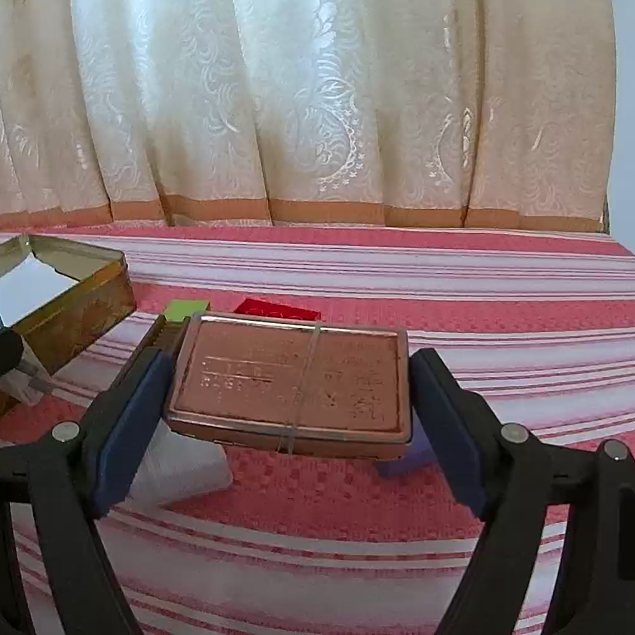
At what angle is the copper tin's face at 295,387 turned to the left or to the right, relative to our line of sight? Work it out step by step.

Normal (right, down, forward): (0.03, -0.64, -0.77)
Result: 0 degrees.

